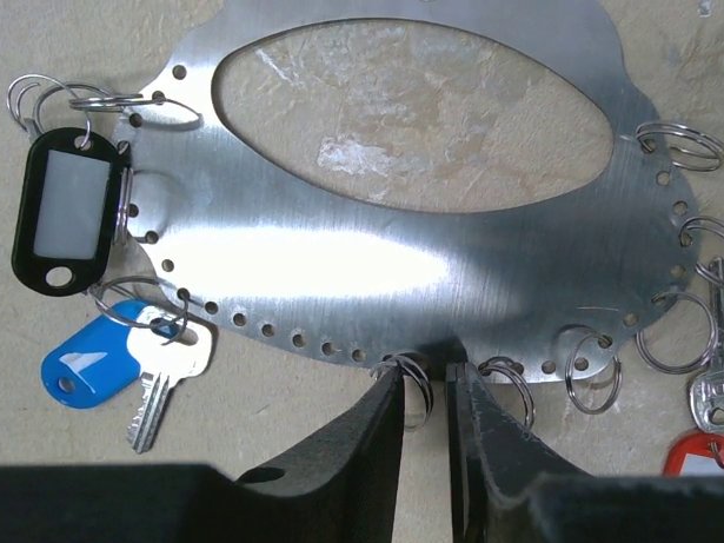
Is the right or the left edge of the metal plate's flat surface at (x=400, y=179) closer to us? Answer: the right edge
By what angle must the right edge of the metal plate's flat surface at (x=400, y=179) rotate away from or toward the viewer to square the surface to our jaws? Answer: turn it away from the viewer by 5 degrees
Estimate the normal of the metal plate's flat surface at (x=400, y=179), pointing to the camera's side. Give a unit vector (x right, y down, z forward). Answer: x=-0.26, y=0.14, z=-0.96
